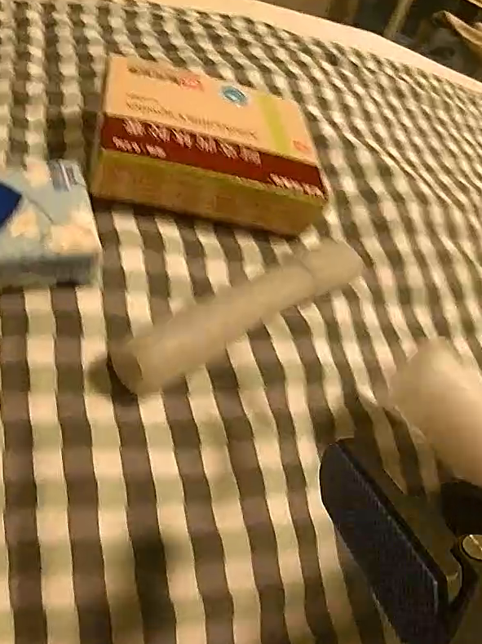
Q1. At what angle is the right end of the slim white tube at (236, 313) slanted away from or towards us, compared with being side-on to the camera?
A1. away from us by 40°

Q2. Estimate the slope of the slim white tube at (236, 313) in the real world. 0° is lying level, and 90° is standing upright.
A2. 1°

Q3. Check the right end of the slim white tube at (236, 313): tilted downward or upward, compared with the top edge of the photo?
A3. upward

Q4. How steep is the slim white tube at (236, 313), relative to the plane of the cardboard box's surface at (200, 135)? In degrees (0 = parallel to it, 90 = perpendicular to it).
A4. 0°

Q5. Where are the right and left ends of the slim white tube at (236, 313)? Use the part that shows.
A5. (352, 244) and (117, 378)

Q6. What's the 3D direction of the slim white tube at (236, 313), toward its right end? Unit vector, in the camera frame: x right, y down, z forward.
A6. x=0.69, y=-0.40, z=0.60

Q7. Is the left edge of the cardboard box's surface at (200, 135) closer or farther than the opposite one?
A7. closer

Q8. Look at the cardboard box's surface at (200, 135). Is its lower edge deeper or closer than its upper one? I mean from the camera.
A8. closer

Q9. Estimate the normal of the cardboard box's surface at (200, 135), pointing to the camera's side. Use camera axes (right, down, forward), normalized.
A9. x=0.43, y=-0.43, z=-0.79

